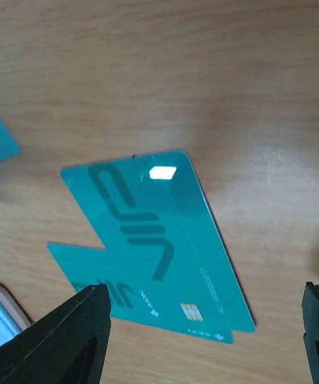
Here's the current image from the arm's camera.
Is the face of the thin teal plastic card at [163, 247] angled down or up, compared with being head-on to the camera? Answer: Down.
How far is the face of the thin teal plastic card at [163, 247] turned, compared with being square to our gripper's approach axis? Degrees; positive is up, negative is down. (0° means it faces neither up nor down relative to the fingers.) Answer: -11
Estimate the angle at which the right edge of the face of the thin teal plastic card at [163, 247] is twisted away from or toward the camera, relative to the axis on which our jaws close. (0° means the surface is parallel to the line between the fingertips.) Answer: 19° toward.
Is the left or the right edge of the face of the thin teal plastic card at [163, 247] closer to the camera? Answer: Right.
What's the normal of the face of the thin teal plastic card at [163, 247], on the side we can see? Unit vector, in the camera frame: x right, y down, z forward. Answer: (-0.44, 0.58, -0.69)
